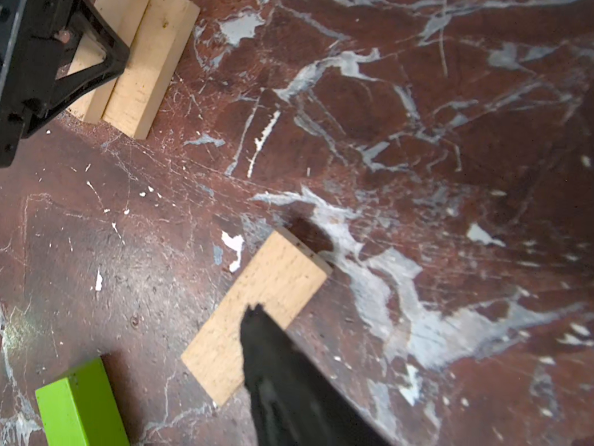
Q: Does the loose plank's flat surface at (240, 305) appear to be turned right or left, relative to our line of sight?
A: Left
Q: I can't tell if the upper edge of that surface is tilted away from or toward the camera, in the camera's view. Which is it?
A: Toward the camera
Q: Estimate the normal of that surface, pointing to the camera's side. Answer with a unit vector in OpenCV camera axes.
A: x=-0.20, y=0.12, z=-0.97
